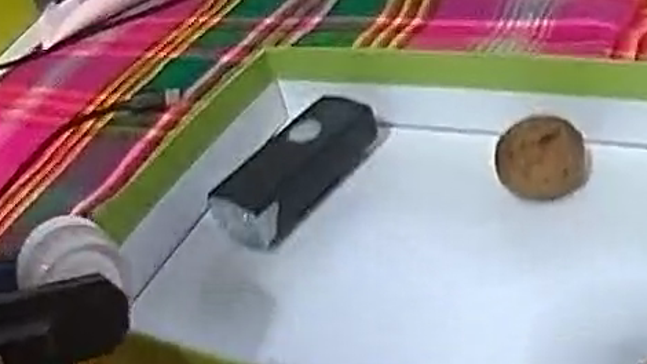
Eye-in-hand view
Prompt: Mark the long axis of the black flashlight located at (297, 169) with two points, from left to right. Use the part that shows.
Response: (227, 233) and (370, 107)

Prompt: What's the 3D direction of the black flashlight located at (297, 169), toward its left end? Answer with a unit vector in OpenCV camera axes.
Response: x=-0.66, y=0.58, z=-0.48

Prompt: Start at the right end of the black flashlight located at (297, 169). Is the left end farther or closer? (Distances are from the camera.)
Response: Closer.

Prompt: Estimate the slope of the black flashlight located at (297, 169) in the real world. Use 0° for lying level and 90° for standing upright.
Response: 1°.

